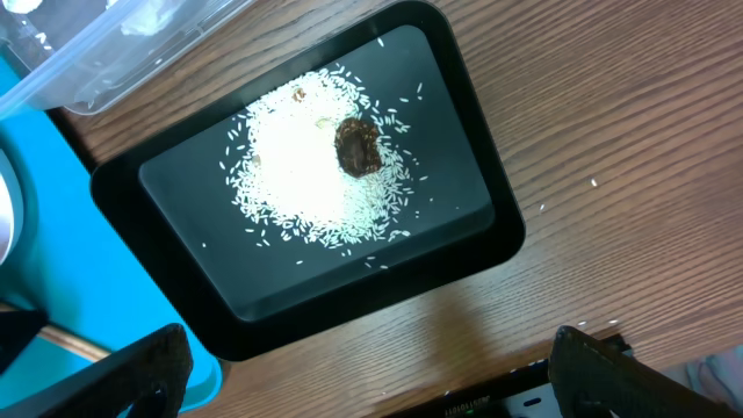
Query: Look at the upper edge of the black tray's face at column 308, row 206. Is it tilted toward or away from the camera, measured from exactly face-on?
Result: Toward
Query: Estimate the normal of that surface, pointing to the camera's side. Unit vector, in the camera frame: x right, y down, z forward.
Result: [-0.03, 0.36, -0.93]
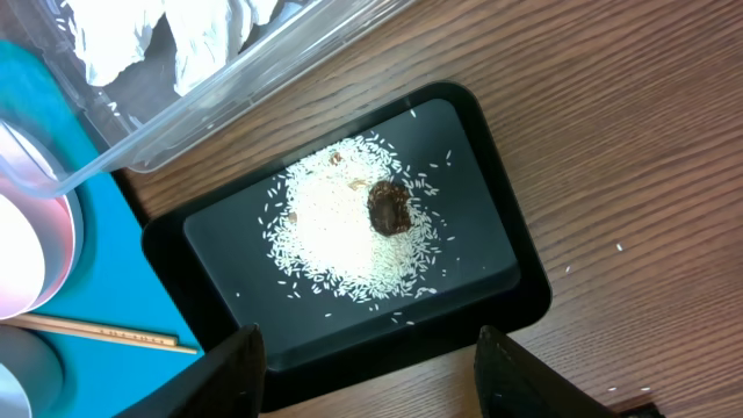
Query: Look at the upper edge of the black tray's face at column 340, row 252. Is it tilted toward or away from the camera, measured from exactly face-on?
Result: Toward
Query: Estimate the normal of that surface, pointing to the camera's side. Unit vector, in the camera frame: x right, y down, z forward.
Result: [-0.09, 0.26, -0.96]
